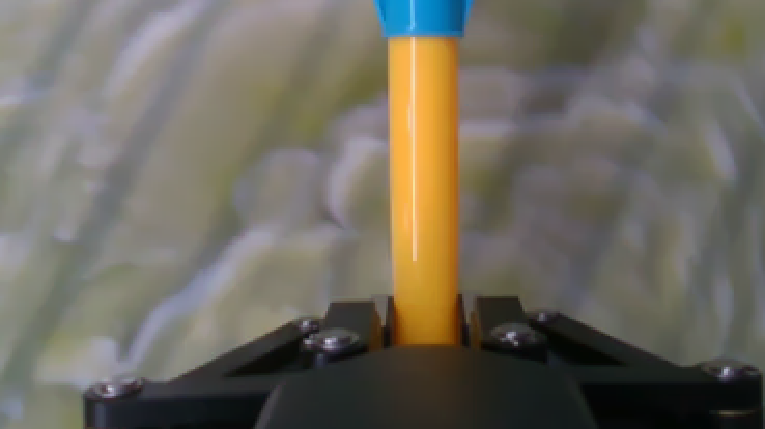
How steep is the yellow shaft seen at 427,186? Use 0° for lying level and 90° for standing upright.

3°

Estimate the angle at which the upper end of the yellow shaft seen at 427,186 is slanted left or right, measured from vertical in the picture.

0°

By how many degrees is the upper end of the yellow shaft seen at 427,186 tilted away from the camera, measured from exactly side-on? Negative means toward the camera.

-8

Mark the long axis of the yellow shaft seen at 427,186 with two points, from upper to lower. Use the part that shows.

428,37 and 426,343

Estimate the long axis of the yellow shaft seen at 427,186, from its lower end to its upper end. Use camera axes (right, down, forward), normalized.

[0.00, -0.99, -0.16]

